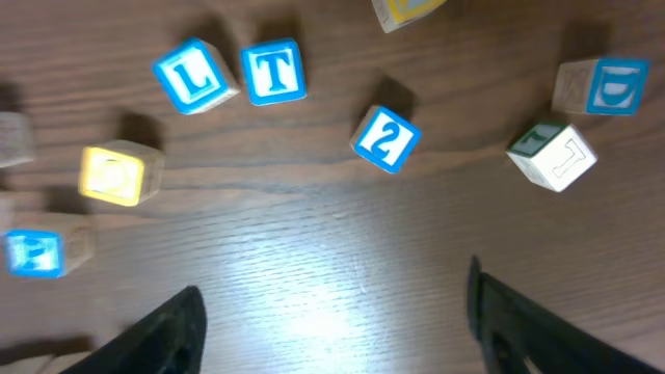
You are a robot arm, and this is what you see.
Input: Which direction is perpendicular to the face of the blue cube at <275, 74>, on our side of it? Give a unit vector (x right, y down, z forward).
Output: [0.05, 0.26, -0.96]
